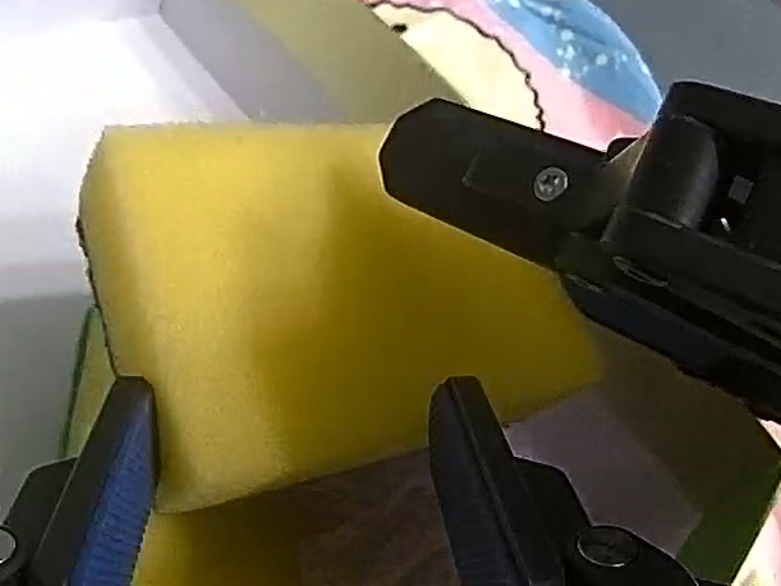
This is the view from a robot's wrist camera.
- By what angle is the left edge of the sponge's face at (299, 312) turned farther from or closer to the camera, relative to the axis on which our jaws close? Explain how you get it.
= Normal (right, down, forward): [0.48, -0.28, -0.83]
Line between the fingertips: [0.99, 0.00, 0.13]
Result: Closer by 21°
